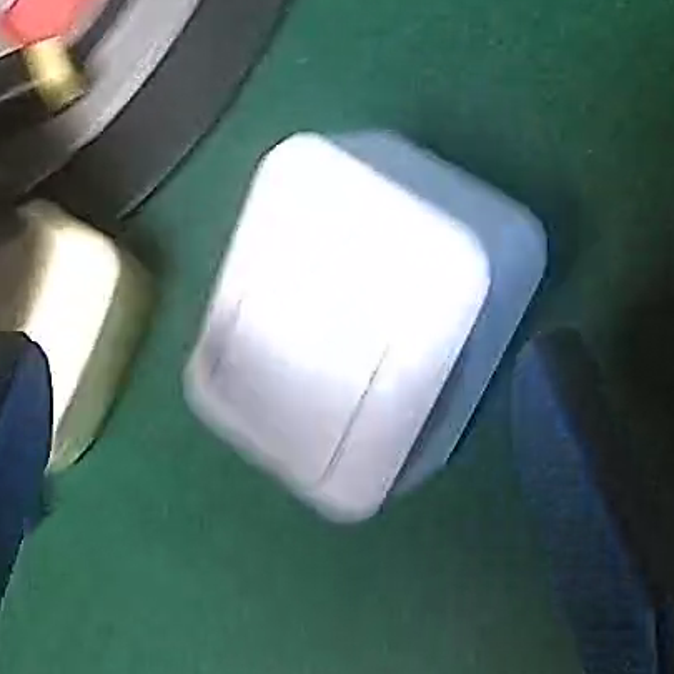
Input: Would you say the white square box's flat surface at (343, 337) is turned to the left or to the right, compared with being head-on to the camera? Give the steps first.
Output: Normal (right, down, forward): [-0.49, 0.22, -0.85]
Result: Left
